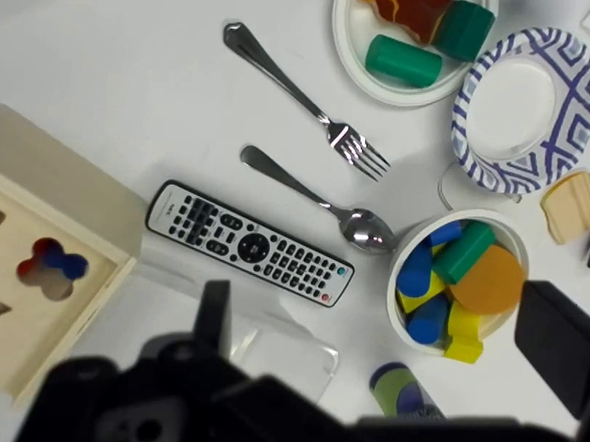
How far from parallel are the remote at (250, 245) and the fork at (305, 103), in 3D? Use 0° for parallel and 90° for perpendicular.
12 degrees
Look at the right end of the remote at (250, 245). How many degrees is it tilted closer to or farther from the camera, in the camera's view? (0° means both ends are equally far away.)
farther from the camera by 21 degrees
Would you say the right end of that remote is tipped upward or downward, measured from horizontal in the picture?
downward
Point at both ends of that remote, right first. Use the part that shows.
(346, 290) and (153, 199)
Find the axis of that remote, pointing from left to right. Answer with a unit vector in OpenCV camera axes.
x=0.82, y=0.42, z=0.39
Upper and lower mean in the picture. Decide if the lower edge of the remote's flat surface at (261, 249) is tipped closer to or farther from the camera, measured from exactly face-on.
farther from the camera
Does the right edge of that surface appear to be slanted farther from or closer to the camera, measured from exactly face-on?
farther from the camera
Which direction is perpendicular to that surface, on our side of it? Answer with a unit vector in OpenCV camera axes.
x=0.25, y=0.36, z=-0.90
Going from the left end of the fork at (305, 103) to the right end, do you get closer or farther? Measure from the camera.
farther
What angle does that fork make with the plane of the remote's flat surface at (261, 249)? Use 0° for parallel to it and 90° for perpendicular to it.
4 degrees
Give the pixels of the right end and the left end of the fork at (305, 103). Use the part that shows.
(382, 176) and (225, 25)
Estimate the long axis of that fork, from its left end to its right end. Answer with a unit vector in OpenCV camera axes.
x=0.71, y=0.60, z=0.37
